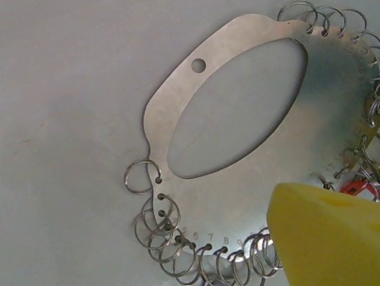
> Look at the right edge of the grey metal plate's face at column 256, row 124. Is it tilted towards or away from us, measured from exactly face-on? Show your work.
Normal (right, down, forward): x=0.30, y=0.09, z=-0.95
Result: Away from us
